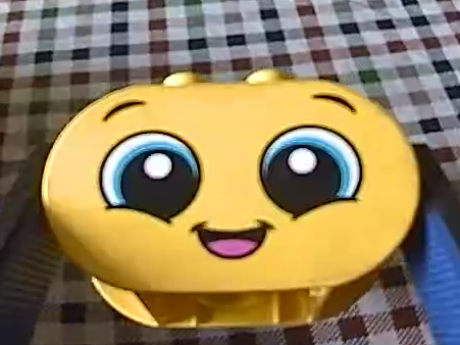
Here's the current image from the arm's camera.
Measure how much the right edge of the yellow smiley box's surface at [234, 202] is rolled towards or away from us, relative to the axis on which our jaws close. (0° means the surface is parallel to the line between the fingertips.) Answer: 3 degrees towards
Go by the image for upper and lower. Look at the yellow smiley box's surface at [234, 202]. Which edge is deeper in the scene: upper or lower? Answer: Upper
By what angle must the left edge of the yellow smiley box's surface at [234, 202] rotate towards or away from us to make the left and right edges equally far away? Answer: Turn it 2 degrees towards us
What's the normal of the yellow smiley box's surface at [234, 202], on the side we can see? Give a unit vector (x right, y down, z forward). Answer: (-0.04, -0.39, -0.92)
